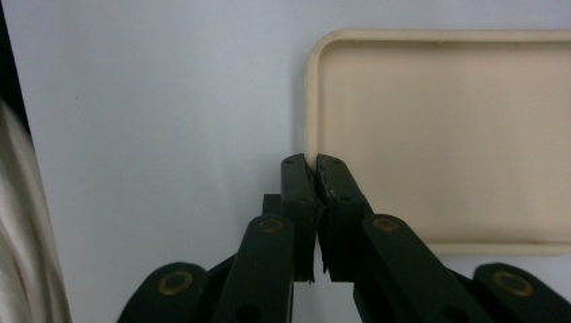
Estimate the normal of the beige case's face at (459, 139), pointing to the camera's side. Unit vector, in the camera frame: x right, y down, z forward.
[0.02, 0.02, -1.00]
